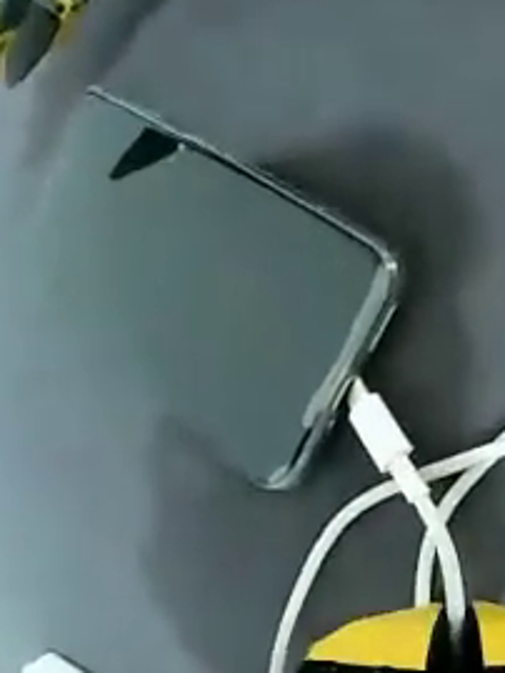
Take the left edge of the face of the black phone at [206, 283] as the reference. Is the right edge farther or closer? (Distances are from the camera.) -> Closer.
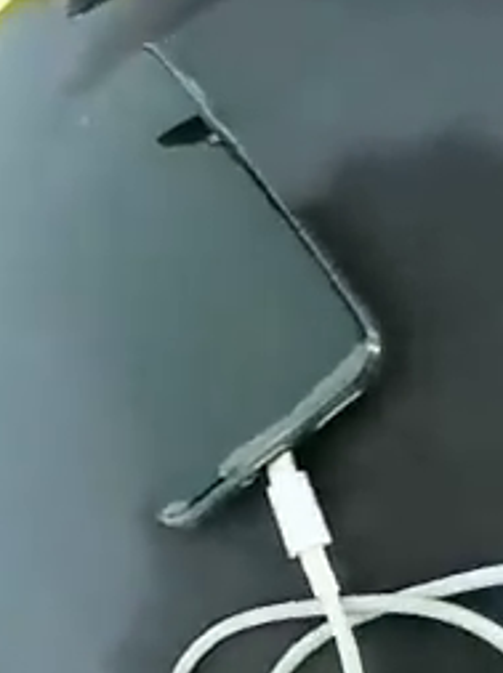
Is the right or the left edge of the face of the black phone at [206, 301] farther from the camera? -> Left.
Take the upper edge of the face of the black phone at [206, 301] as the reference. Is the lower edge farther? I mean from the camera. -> No.
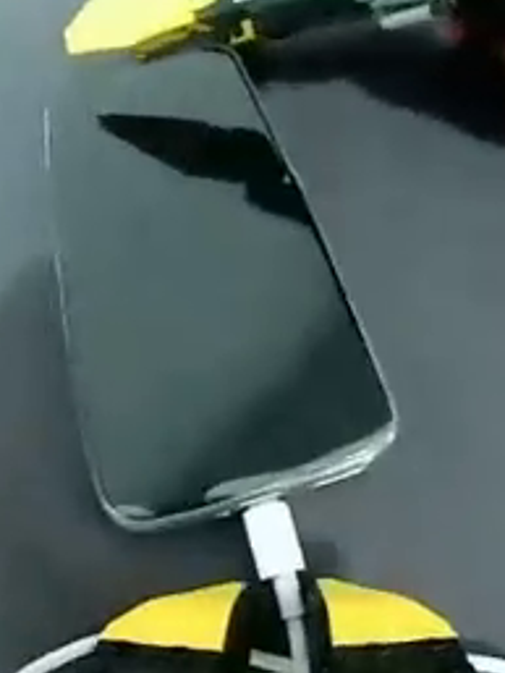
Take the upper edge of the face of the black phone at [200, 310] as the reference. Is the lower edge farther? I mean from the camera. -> No.
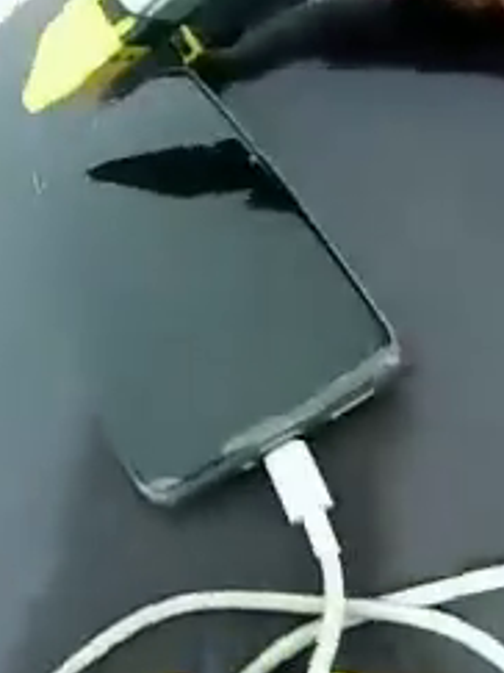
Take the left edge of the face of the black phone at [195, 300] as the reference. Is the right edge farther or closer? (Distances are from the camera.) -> Closer.
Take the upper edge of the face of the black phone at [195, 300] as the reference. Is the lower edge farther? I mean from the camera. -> No.
